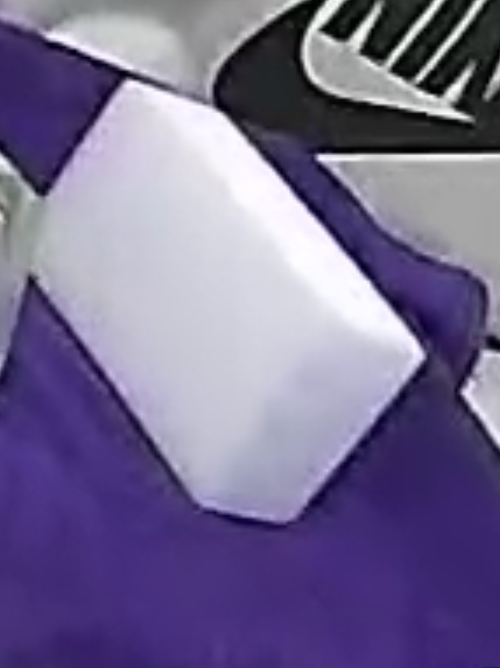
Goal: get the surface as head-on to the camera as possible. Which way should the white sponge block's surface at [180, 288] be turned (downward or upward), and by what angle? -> turn it downward by 14 degrees
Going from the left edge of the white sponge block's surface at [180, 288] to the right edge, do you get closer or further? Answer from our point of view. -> closer
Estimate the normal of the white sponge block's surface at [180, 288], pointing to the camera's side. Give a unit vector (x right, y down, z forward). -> (-0.57, -0.18, -0.80)
